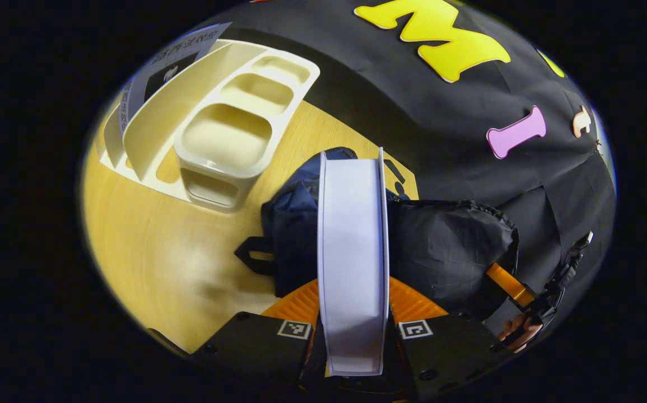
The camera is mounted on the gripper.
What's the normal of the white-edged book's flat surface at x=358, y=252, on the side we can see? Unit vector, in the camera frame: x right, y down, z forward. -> x=-0.20, y=-0.29, z=-0.94
